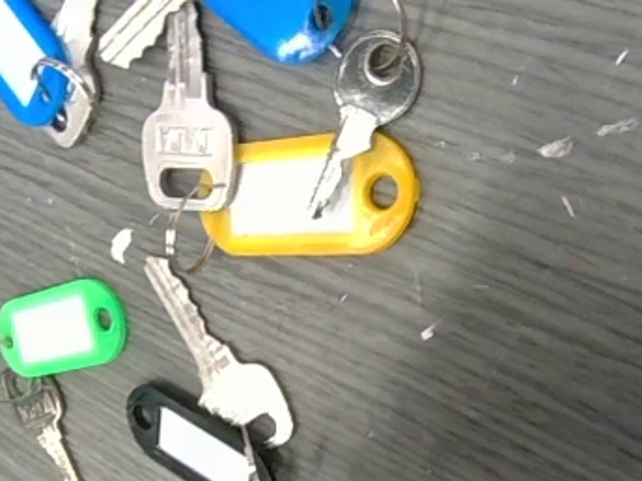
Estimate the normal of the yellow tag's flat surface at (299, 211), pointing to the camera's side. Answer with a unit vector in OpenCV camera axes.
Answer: x=-0.51, y=0.08, z=-0.86
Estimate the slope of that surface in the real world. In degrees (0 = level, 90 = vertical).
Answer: 2 deg
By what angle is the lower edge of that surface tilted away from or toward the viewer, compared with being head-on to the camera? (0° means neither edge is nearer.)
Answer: away by 3 deg
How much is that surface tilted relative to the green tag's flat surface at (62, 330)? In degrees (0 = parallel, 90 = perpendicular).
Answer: 3 deg
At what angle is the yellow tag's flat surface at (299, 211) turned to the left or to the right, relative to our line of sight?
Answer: left by 32 deg
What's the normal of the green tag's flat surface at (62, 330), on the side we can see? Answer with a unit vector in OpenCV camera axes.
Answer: x=-0.46, y=0.08, z=-0.88
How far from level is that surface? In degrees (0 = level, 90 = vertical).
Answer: 4 deg
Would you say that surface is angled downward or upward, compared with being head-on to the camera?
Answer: down
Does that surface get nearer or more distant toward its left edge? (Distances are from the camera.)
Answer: more distant
